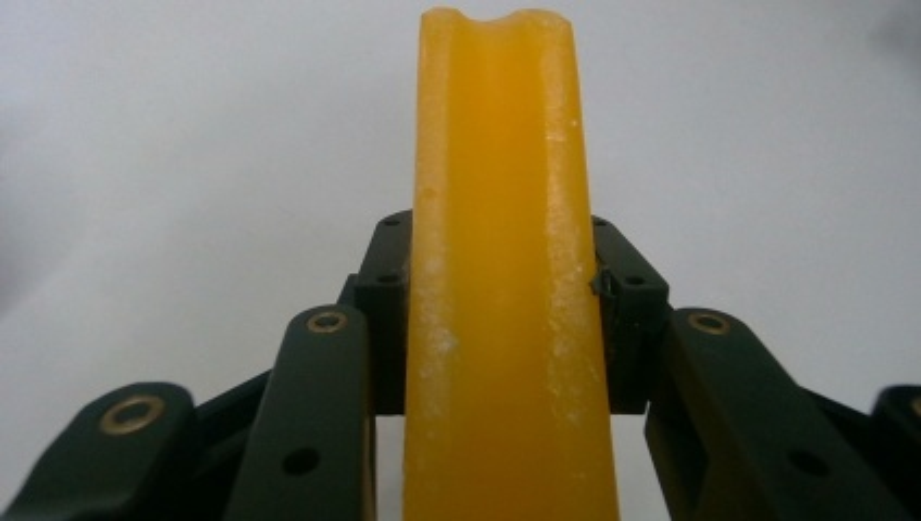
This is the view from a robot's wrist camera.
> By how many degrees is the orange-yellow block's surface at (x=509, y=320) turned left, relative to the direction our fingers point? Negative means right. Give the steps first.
Normal (right, down, forward): [0.03, -0.37, -0.93]
Fingers: [0.00, -0.30, 0.95]
Result: -2
